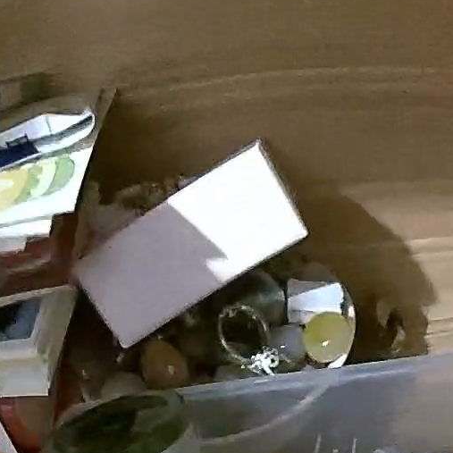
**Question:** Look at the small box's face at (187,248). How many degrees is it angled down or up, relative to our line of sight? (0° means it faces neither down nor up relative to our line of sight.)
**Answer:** Down by 15°

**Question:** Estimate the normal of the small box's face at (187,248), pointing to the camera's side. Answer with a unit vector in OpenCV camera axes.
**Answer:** [-0.05, 0.23, -0.97]

